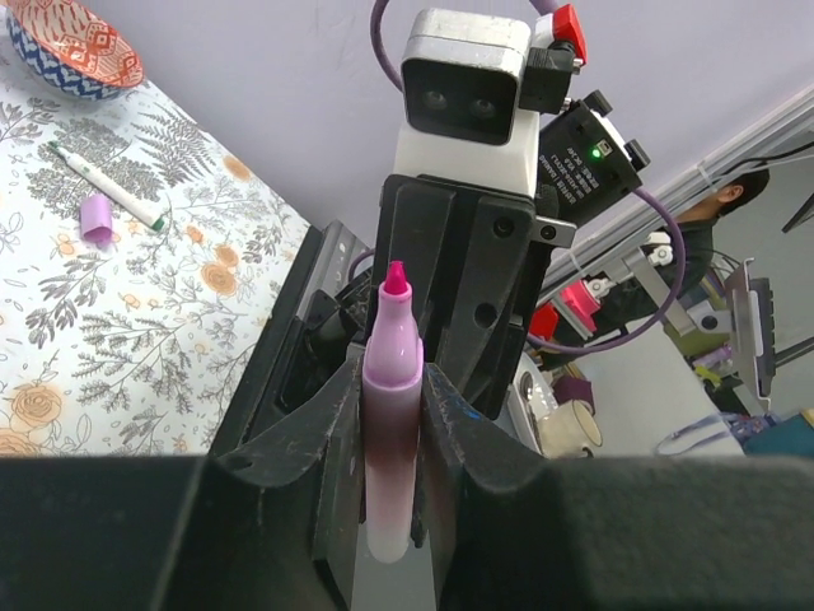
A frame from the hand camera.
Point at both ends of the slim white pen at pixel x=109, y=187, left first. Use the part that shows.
x=49, y=142 and x=162, y=227
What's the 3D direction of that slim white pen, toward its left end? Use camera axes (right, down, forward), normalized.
(-0.67, -0.60, -0.43)
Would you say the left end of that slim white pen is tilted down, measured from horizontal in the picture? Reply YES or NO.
NO
